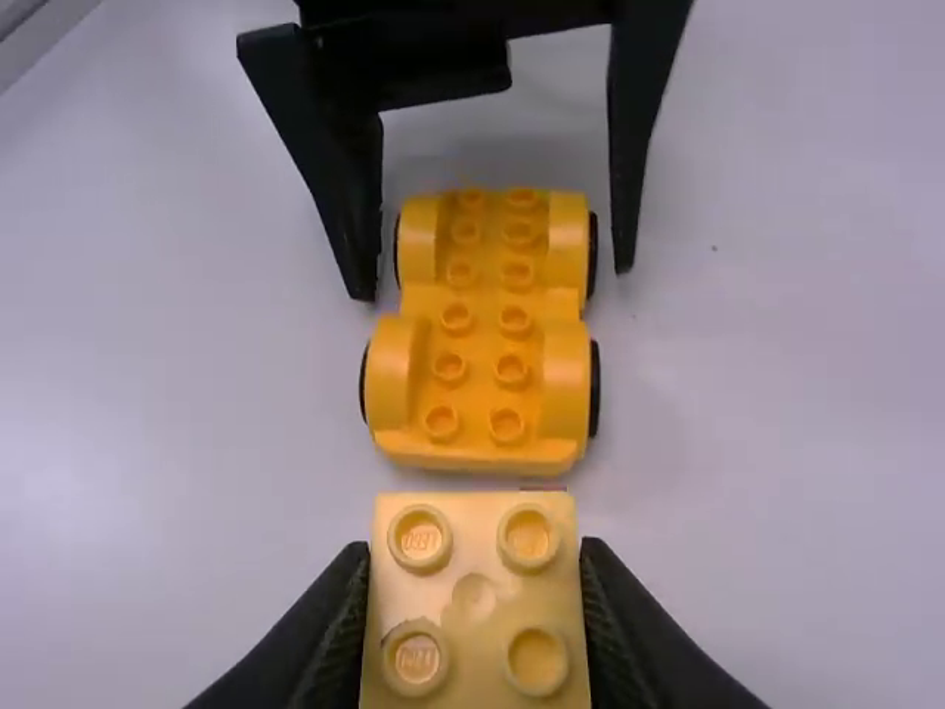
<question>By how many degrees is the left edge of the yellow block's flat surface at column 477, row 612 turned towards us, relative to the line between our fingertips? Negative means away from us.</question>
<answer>-1</answer>
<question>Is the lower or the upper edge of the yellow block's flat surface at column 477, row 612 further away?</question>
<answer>Upper.</answer>
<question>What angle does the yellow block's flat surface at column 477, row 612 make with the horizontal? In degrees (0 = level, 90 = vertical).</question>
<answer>3 degrees.</answer>
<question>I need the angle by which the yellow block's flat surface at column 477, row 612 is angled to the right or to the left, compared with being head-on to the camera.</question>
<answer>Left by 2 degrees.</answer>
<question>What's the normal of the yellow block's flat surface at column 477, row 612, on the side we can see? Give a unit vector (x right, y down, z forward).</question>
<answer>(-0.04, -0.55, -0.84)</answer>
